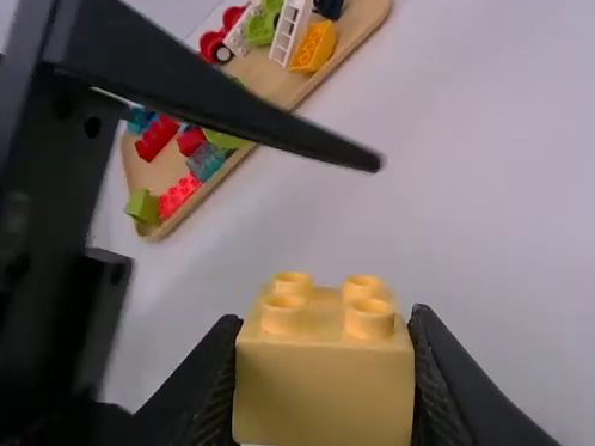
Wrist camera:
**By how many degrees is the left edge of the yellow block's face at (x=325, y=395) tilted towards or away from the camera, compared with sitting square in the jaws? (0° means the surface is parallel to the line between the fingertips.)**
Away by 2 degrees

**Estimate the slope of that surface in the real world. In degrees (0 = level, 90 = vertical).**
52 degrees

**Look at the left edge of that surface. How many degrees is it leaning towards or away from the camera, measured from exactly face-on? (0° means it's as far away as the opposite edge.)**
Away by 2 degrees

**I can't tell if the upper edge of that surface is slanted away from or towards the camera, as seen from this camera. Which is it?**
Towards

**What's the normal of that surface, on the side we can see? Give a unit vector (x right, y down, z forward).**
x=-0.09, y=0.22, z=-0.97

